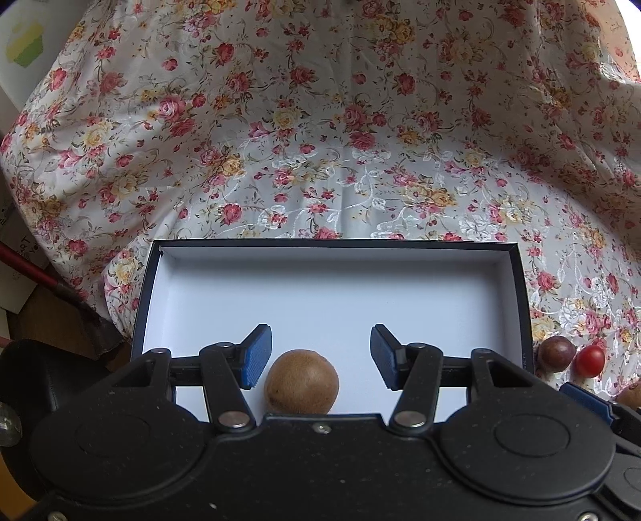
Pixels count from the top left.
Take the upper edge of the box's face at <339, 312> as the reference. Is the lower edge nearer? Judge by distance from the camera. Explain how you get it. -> Normal (right, down, forward): [-0.09, -0.39, -0.92]
Result: Yep
